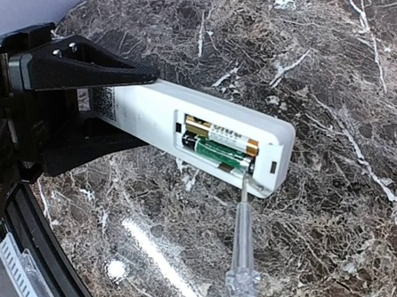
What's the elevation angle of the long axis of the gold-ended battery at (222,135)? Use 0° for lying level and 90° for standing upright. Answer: 5 degrees
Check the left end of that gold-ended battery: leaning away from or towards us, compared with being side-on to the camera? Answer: Away
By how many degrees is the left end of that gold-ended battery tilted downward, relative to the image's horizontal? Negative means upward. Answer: -21
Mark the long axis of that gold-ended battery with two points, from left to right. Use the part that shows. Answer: (184,121) and (259,150)
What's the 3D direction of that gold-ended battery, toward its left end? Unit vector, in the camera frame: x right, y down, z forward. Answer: [-0.78, -0.33, 0.53]
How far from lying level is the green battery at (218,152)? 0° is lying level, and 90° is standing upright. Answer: 3 degrees
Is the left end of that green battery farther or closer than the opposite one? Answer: Farther
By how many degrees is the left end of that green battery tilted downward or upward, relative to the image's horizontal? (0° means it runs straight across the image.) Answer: 22 degrees up
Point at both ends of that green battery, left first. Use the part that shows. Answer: (181,137) and (254,167)
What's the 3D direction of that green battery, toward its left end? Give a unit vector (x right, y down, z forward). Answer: [-0.80, -0.33, 0.50]
